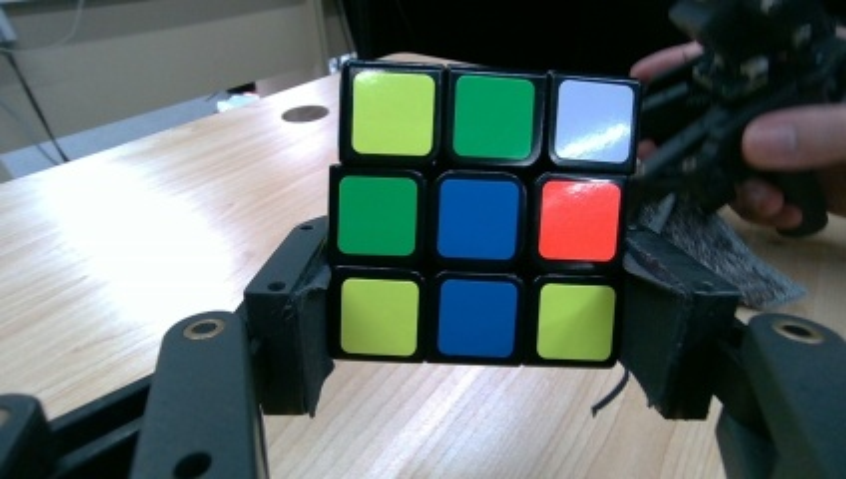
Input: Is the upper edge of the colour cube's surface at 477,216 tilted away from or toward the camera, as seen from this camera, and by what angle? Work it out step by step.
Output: Normal (right, down, forward): [-0.03, 0.06, -1.00]
Result: 0 deg
